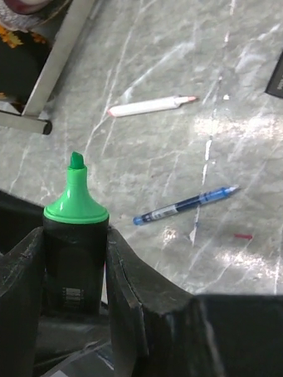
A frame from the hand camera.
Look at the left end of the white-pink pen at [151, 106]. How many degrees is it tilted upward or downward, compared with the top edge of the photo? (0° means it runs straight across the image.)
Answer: down by 10°
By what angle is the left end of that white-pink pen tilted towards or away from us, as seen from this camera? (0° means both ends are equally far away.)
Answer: away by 34°
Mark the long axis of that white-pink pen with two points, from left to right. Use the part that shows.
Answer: [108, 113] and [196, 98]
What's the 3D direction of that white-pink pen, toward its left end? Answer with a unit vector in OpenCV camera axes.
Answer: x=-0.81, y=-0.03, z=0.59
